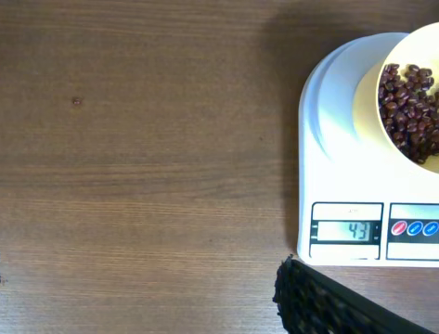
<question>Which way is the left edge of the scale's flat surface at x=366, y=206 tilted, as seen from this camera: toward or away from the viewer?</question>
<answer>Toward.</answer>
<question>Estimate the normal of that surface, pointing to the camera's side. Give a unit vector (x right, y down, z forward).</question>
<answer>x=0.22, y=0.07, z=-0.97</answer>
